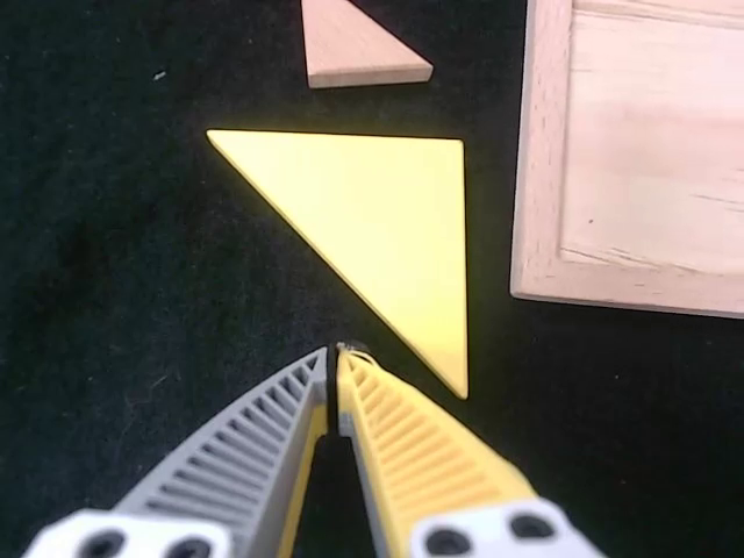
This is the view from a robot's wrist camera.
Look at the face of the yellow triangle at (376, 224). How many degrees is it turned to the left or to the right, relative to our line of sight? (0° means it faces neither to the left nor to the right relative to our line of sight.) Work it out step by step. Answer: Normal (right, down, forward): x=0.03, y=-0.11, z=-0.99
Result: 2° right
